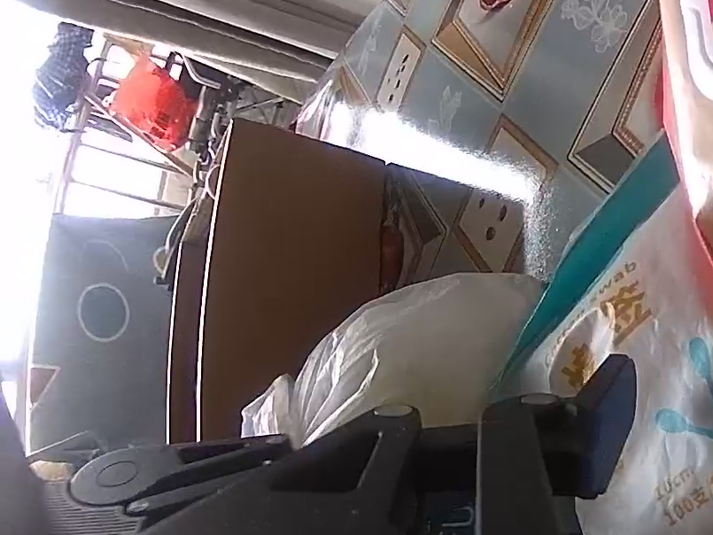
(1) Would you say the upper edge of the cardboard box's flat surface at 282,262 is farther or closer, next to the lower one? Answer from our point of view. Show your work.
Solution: Normal (right, down, forward): [0.33, -0.22, -0.92]
Result: Farther.
